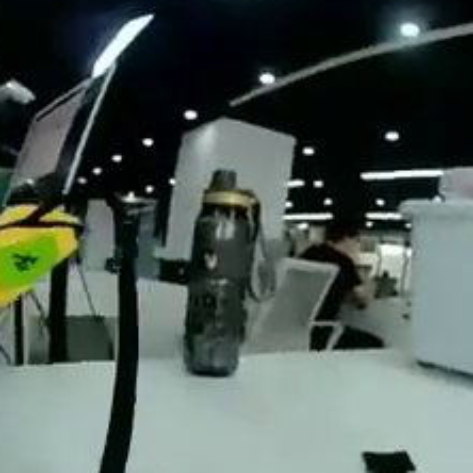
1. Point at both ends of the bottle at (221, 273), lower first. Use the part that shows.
(212, 375) and (235, 173)
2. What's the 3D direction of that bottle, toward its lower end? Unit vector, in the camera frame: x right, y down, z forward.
(-0.12, 0.98, -0.15)
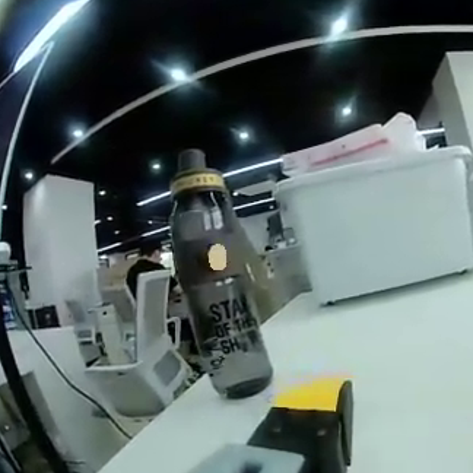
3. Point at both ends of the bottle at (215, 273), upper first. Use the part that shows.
(195, 148) and (256, 393)
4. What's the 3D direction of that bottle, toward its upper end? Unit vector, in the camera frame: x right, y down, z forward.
(-0.22, -0.96, 0.16)
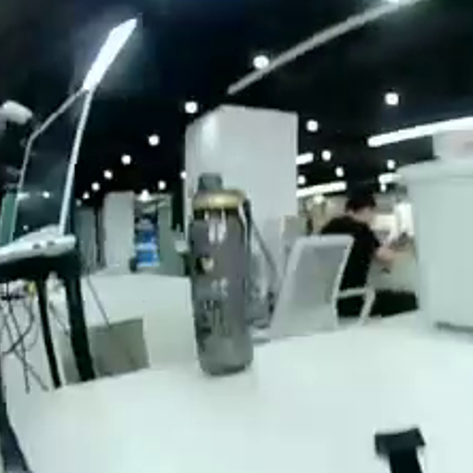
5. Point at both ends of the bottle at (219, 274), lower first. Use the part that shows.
(225, 374) and (219, 175)
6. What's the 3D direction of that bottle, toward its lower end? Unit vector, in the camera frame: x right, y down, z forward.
(0.02, 0.99, -0.11)
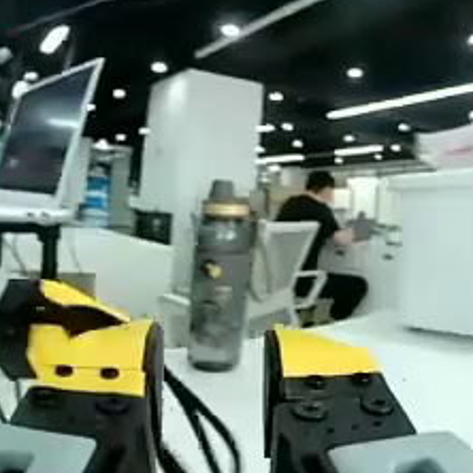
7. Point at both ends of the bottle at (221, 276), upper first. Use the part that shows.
(229, 180) and (213, 370)
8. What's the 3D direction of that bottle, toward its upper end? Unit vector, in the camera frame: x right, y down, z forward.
(0.08, -1.00, 0.03)
